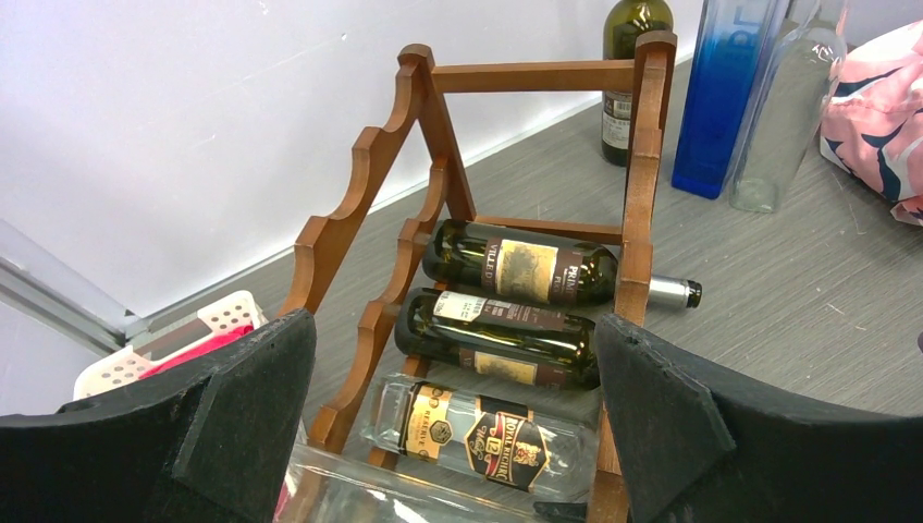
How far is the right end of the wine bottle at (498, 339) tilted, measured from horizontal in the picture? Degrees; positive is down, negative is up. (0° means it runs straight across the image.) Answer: 14
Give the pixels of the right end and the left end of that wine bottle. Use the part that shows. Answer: (602, 366) and (398, 314)
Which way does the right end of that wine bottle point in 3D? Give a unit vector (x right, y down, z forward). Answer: (0.95, 0.21, -0.23)
